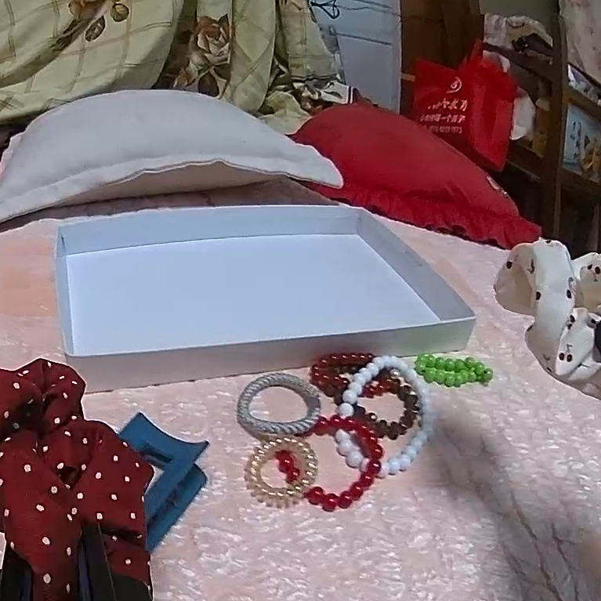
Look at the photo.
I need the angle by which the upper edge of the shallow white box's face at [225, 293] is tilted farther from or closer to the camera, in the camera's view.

Farther by 57 degrees.

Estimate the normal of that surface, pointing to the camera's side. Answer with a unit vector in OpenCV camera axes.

[0.17, -0.83, -0.53]

